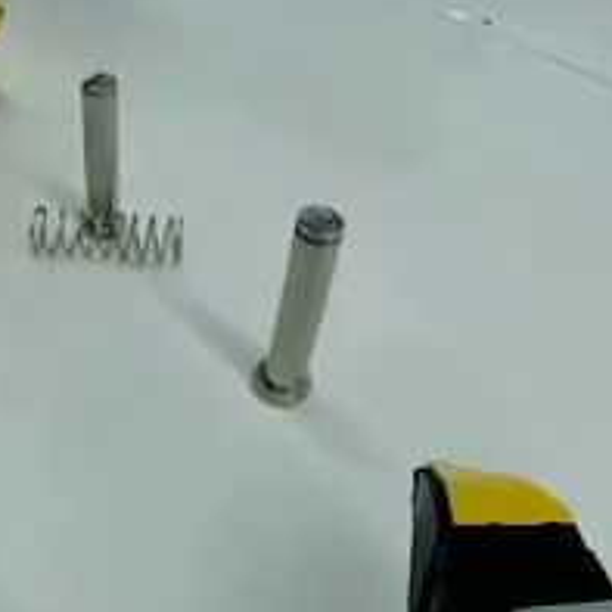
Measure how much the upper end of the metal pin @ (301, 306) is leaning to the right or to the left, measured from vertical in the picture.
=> To the right by 13°.
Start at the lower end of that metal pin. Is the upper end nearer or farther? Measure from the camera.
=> Nearer.
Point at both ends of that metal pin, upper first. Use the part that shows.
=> (322, 206) and (275, 405)
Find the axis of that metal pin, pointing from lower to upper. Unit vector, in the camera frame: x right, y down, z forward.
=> x=0.16, y=-0.70, z=-0.70
